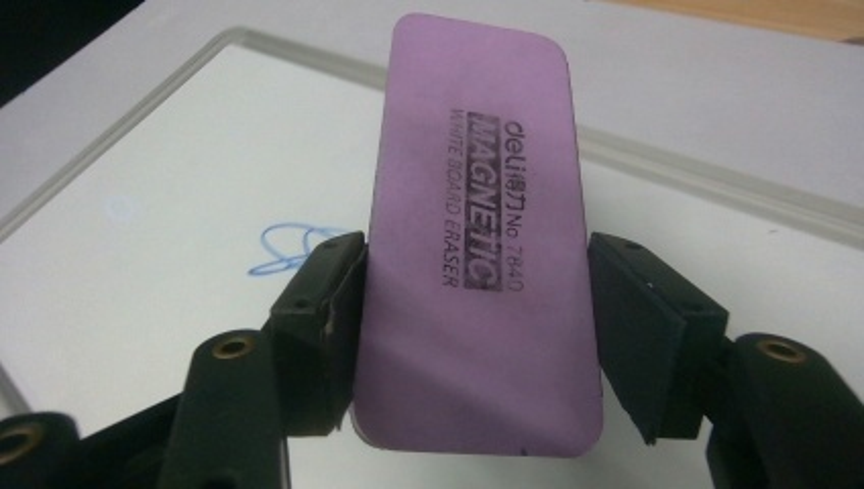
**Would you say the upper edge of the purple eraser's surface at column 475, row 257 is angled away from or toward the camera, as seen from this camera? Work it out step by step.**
Normal (right, down, forward): [0.10, -0.34, -0.94]
Result: Away from the camera

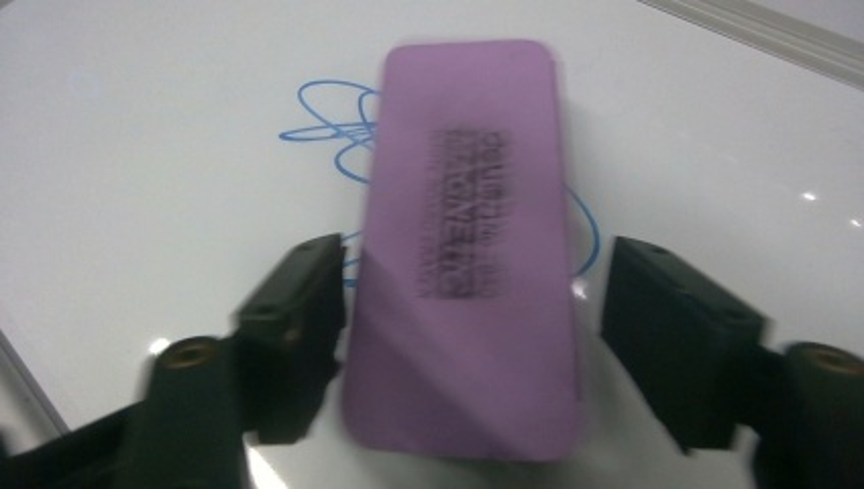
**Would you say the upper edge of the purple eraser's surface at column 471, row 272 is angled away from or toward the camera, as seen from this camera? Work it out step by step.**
Normal (right, down, forward): [-0.10, -0.32, -0.94]
Result: Away from the camera

